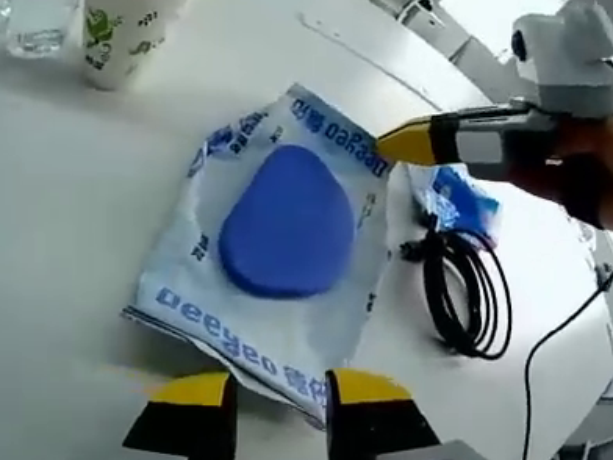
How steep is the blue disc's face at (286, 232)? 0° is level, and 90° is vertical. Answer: 1 degree
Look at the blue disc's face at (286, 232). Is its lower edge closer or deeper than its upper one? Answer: closer
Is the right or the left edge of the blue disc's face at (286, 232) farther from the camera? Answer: right
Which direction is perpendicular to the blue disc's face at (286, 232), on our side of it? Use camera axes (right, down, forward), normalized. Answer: x=0.53, y=-0.47, z=-0.71
